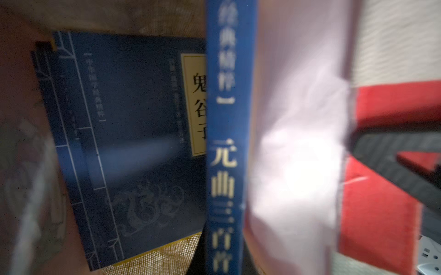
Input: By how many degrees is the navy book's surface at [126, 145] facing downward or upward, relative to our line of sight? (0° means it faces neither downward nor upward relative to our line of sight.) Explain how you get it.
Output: Normal (right, down, forward): x=0.31, y=0.20, z=-0.93
Result: down by 14 deg
